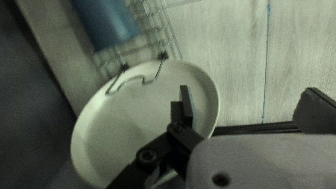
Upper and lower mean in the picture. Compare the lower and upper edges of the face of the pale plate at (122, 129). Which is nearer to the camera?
the lower edge
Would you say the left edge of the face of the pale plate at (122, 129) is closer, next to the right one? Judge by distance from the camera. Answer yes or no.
no
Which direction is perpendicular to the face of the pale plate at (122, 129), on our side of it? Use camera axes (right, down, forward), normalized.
(-0.24, -0.67, -0.70)
